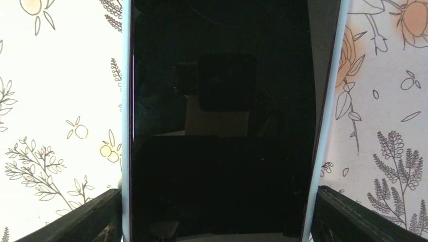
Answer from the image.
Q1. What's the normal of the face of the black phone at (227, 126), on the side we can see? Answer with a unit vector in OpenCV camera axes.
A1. [0.02, 0.13, -0.99]

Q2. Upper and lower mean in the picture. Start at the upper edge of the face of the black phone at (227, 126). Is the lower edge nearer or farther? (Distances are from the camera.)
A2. Farther

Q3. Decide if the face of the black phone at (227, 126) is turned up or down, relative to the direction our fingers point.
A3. Up

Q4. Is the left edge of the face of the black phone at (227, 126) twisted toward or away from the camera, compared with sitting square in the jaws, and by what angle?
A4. Toward by 3°

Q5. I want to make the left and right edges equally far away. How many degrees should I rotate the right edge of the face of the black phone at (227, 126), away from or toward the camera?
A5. Turn it toward the camera by 4°

